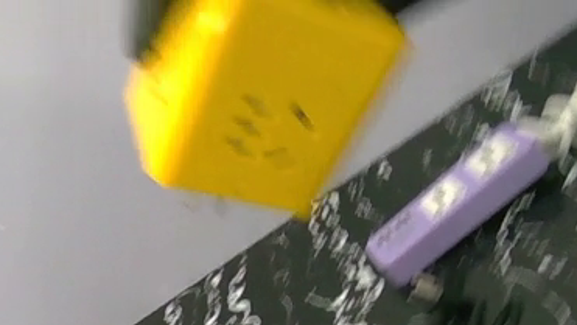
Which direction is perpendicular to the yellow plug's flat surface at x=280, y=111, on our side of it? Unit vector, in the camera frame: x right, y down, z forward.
[0.27, 0.50, -0.82]
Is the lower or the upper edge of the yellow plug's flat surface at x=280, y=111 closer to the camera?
The upper edge.
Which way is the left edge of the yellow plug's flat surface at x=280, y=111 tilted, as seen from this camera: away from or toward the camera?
Toward the camera.
